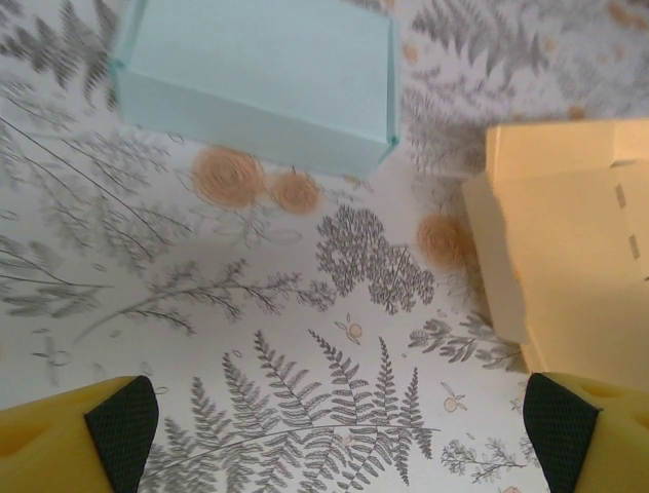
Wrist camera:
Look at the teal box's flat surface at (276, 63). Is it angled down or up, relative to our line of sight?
Up.
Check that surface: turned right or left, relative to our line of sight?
Right.
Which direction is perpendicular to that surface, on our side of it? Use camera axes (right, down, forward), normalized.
(0.33, -0.30, -0.90)
